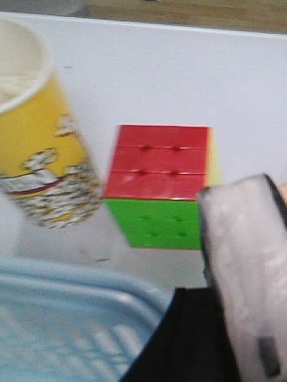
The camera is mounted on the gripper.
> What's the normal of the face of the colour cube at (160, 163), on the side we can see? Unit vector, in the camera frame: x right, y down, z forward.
(-0.20, -0.57, -0.80)
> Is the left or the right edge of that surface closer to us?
Right.
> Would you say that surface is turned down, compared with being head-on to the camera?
No.
